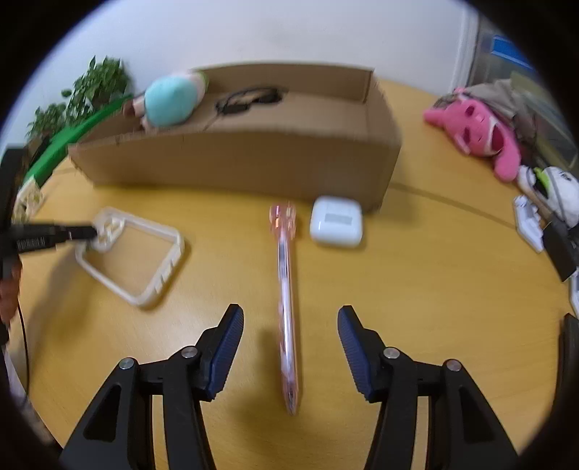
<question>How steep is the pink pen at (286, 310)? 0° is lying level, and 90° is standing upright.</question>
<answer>2°</answer>
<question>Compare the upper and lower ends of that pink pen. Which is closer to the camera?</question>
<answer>Lower</answer>
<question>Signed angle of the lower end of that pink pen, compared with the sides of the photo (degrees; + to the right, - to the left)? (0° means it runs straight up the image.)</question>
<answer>2</answer>
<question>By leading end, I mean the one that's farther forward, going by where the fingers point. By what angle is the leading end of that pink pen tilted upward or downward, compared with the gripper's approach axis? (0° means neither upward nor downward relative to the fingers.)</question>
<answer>Up by 43°</answer>
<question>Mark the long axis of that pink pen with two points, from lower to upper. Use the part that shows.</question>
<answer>(291, 414) and (282, 203)</answer>
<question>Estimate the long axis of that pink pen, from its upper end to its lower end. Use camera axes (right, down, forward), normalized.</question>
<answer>x=0.04, y=0.81, z=-0.59</answer>
